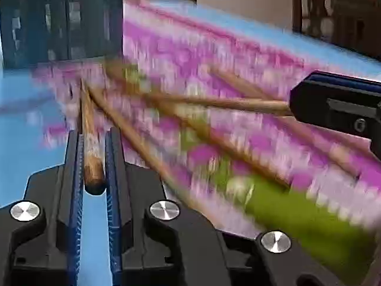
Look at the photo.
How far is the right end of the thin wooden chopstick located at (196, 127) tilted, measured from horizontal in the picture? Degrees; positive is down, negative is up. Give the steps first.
Ends: right (290, 185); left (101, 69)
Result: 31
